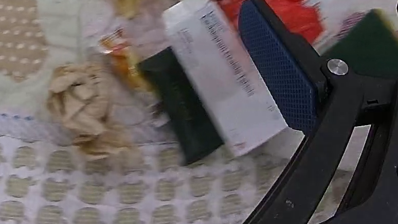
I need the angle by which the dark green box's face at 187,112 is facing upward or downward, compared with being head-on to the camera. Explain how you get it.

Normal (right, down, forward): (0.12, 0.08, -0.99)
Result: Downward by 5 degrees.

